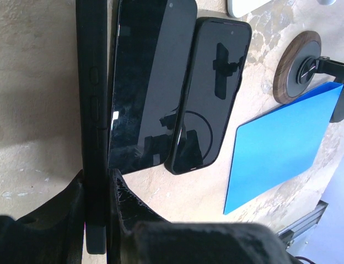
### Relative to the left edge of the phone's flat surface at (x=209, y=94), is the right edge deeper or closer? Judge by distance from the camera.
Deeper

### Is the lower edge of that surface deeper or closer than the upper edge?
Deeper

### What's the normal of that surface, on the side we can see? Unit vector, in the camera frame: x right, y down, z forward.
x=0.67, y=0.37, z=-0.65

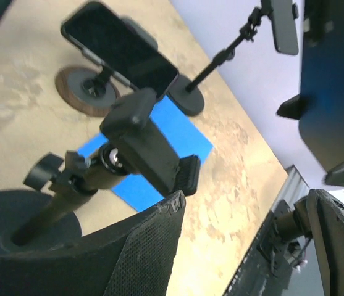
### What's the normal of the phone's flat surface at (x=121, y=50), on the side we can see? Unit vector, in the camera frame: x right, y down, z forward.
x=0.38, y=-0.06, z=-0.92

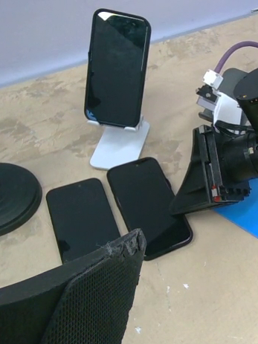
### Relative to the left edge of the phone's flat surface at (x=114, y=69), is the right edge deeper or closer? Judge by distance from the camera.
Closer

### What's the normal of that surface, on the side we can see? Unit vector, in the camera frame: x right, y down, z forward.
x=-0.24, y=0.19, z=-0.95

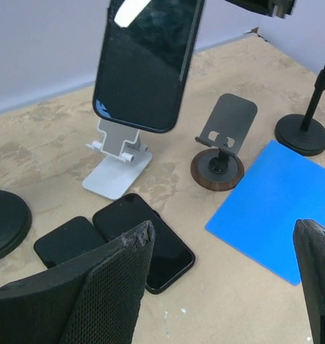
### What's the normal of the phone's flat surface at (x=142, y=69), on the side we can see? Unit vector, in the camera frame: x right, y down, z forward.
x=0.04, y=0.17, z=-0.99

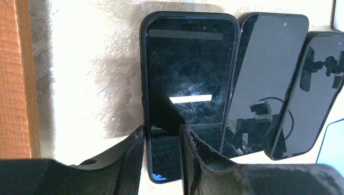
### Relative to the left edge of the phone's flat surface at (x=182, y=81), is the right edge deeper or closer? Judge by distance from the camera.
Deeper

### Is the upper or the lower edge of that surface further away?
The lower edge

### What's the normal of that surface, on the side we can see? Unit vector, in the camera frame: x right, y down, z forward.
x=0.30, y=0.38, z=-0.88

